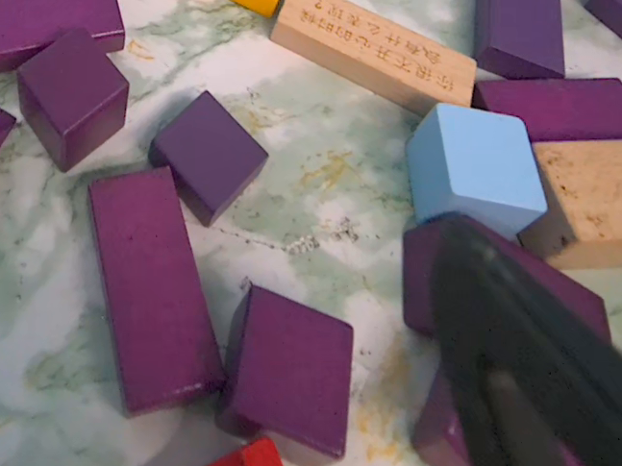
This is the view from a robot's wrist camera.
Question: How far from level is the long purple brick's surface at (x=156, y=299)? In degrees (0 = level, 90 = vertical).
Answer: 0°.

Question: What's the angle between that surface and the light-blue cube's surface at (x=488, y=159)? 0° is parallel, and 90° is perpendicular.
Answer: 1°.

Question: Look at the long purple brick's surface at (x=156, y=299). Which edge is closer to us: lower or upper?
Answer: The lower edge.

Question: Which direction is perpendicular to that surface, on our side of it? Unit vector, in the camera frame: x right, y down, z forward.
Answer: x=0.29, y=-0.32, z=-0.90

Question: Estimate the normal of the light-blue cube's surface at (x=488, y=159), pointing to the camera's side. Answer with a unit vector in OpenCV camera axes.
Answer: x=0.30, y=-0.31, z=-0.90

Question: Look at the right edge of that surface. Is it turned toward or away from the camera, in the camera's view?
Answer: Away from the camera.

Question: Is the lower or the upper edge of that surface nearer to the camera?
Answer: The lower edge.

